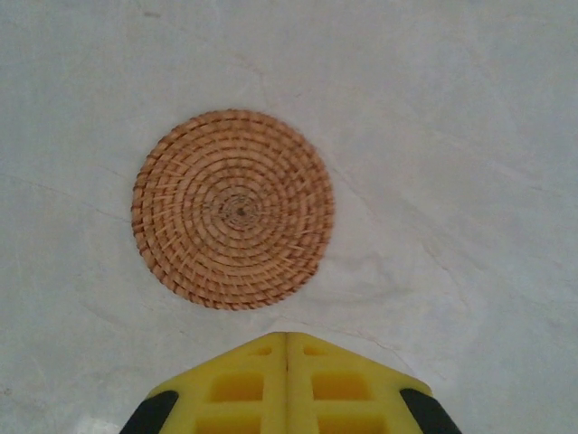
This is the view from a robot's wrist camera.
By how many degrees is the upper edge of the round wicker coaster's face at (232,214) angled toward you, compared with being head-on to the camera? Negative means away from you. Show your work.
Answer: Normal (right, down, forward): x=0.17, y=0.01, z=-0.98
Result: 0
